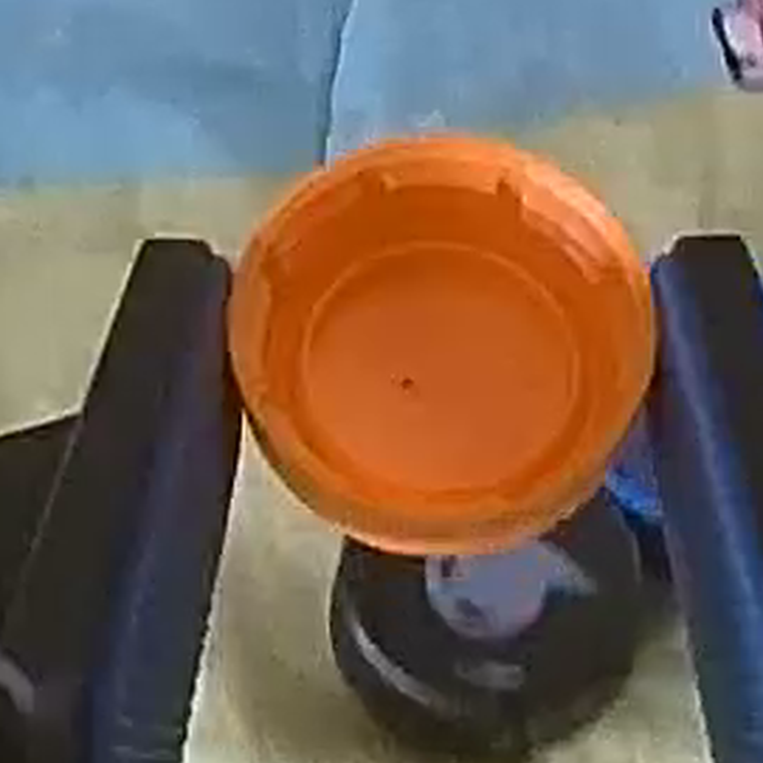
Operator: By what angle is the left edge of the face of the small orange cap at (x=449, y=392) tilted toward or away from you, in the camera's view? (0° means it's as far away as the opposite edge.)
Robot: away from me by 2°
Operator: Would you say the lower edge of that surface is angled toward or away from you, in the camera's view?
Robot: toward me
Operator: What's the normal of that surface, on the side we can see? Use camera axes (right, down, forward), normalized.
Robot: [-0.07, -0.34, -0.94]
